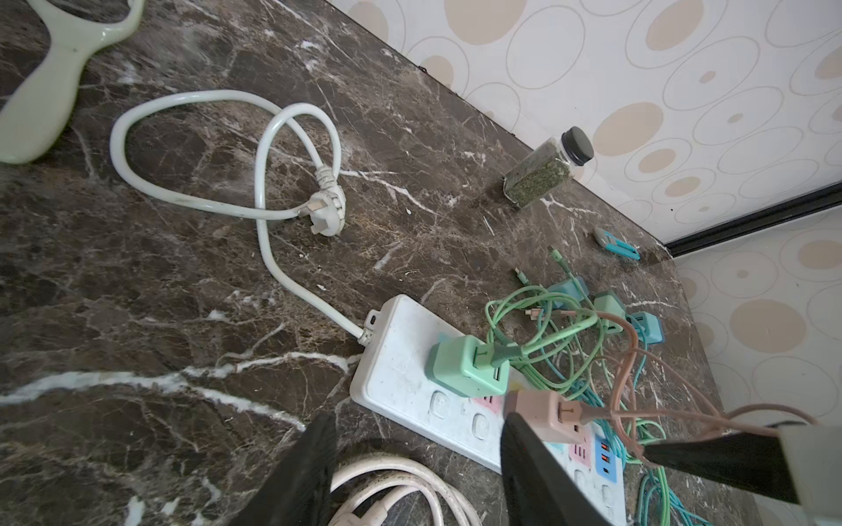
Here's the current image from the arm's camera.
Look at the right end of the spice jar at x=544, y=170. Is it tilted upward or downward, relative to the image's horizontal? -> up
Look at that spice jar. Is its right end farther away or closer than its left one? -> closer
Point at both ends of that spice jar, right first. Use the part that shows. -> x=587, y=137 and x=506, y=198
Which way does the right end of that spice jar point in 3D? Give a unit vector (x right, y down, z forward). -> x=0.54, y=-0.38, z=-0.75
